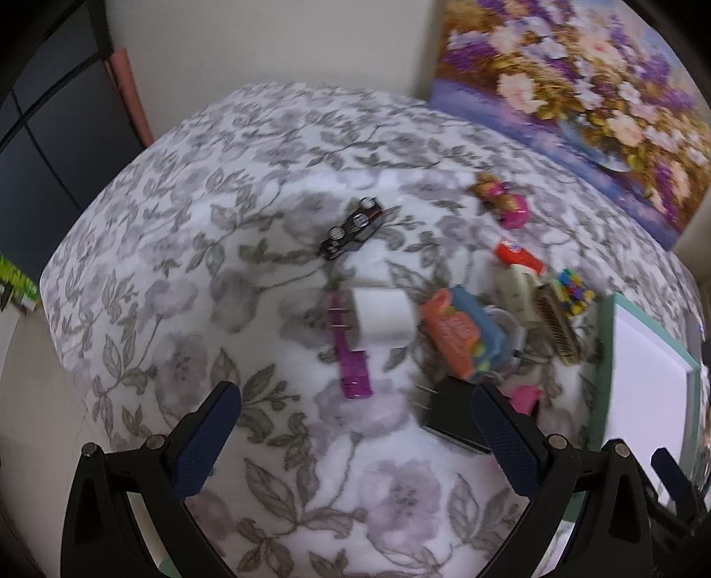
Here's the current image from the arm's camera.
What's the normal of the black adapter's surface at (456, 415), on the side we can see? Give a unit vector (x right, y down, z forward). (-0.12, -0.49, -0.87)
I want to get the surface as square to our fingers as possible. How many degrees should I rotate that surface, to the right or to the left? turn it 11 deg to the right
